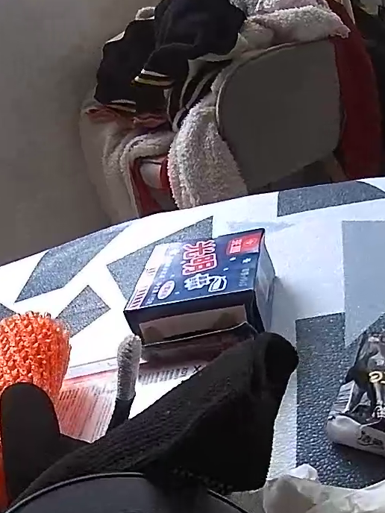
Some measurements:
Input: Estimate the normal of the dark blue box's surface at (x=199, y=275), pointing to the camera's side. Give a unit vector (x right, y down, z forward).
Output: (-0.32, -0.86, -0.40)
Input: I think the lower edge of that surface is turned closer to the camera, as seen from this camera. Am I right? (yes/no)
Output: yes
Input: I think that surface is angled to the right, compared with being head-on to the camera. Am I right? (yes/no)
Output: no
